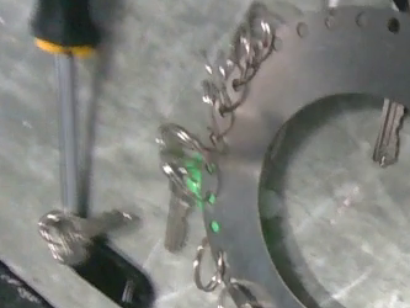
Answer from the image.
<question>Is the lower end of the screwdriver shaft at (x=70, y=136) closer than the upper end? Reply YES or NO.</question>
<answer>NO</answer>
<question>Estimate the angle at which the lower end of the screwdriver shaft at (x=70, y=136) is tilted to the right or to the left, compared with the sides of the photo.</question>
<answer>right by 3°</answer>
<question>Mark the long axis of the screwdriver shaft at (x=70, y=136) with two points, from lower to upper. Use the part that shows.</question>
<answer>(x=74, y=216) and (x=65, y=52)</answer>
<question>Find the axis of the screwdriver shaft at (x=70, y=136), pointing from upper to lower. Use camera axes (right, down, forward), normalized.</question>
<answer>(-0.09, 0.91, 0.40)</answer>
